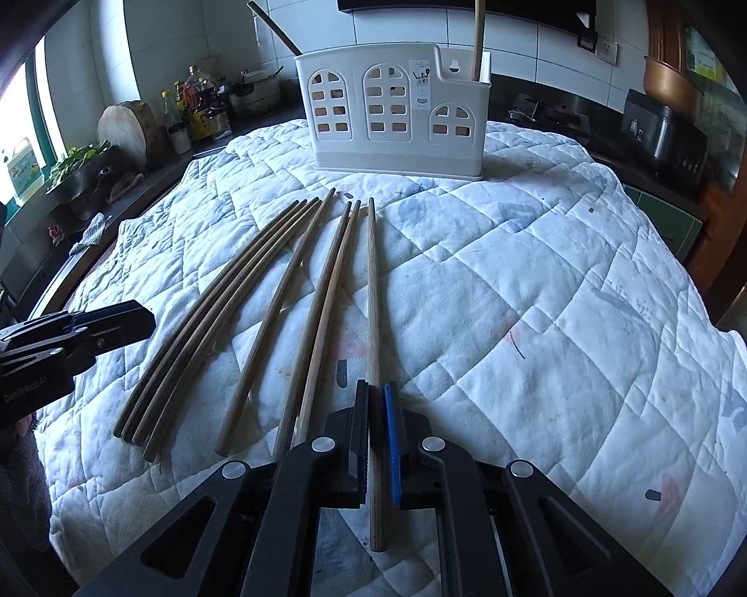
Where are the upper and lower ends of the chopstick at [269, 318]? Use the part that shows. [332, 187] and [222, 455]
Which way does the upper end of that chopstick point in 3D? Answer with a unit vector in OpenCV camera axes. x=0.13, y=-0.74, z=0.66
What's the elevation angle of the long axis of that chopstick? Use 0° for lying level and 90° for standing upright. 0°
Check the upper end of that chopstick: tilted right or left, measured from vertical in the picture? Right
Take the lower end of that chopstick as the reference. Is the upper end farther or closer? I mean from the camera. Farther
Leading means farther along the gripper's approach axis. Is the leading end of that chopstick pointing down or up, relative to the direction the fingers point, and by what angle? 37° up
